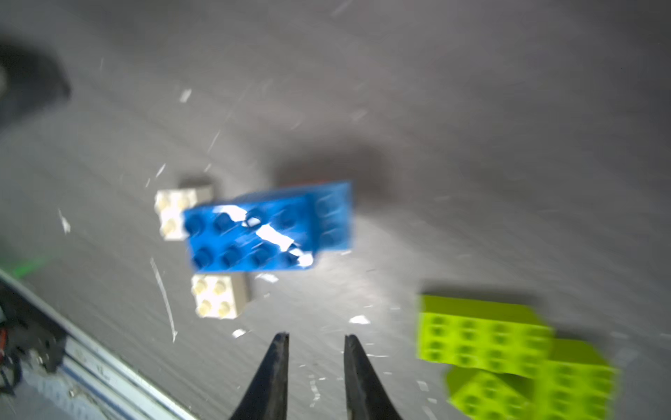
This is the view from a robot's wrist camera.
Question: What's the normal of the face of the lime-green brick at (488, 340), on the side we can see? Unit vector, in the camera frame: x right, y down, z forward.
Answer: x=-0.18, y=0.14, z=-0.97

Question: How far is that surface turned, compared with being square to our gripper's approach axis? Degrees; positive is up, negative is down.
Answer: 18

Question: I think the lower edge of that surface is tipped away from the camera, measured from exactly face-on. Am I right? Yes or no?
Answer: yes

